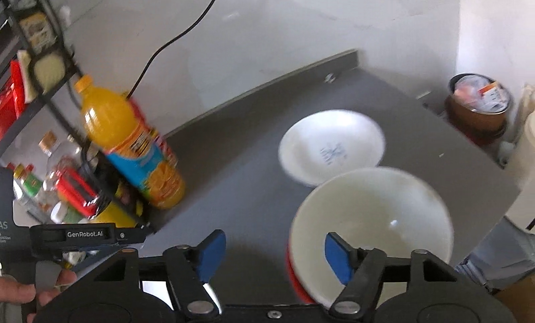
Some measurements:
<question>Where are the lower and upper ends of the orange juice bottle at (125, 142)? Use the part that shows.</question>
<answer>(176, 203) and (82, 77)</answer>
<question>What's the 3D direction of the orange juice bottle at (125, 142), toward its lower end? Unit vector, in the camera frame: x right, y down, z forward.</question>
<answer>(0.34, 0.72, 0.61)</answer>
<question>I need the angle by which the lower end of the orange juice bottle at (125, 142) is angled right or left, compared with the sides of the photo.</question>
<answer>Right by 37 deg.</answer>
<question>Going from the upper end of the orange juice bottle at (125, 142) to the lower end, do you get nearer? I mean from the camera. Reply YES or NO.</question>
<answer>NO</answer>
